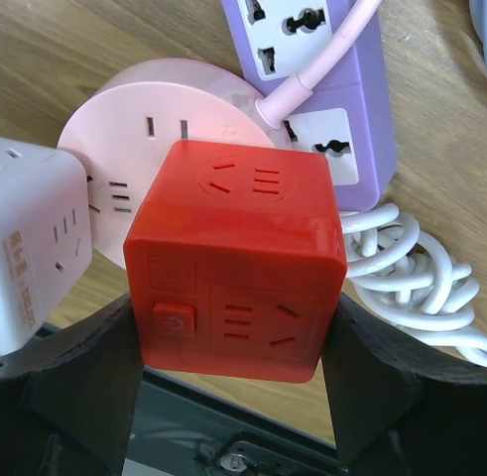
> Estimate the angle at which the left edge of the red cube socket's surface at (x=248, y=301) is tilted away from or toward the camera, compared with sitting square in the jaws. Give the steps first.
Normal (right, down, forward): (-0.05, 0.60, -0.80)
Line between the fingertips: (1.00, -0.01, -0.02)
Result: away by 2°
